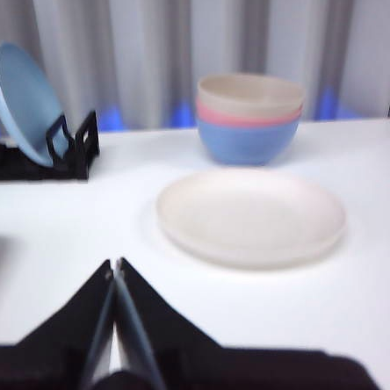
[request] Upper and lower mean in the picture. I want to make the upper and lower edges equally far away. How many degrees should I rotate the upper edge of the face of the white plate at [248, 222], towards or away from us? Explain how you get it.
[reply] Normal (right, down, forward): x=0.01, y=-0.87, z=-0.50
Result: turn it 56 degrees towards us
